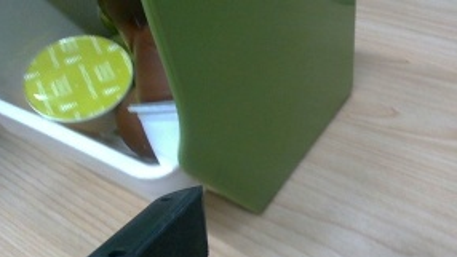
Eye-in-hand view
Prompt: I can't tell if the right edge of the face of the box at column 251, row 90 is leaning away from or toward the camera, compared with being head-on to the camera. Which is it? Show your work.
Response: Normal (right, down, forward): (0.77, 0.26, -0.58)
Result: away

